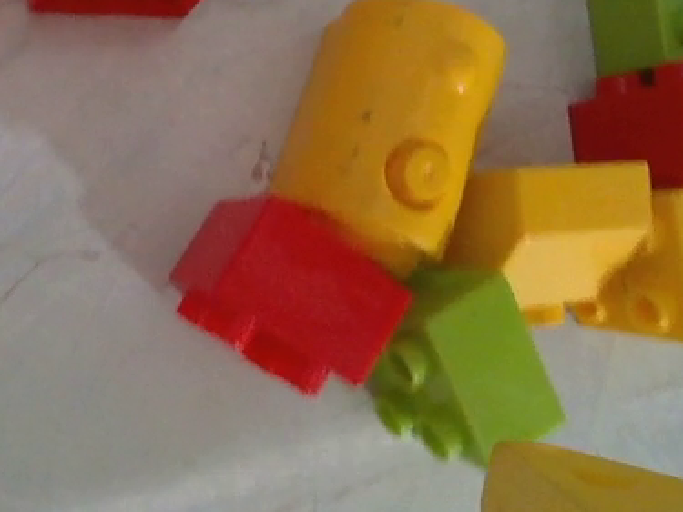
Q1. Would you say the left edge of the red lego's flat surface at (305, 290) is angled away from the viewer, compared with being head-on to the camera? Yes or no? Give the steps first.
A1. Normal (right, down, forward): (0.41, 0.05, -0.91)
Result: No

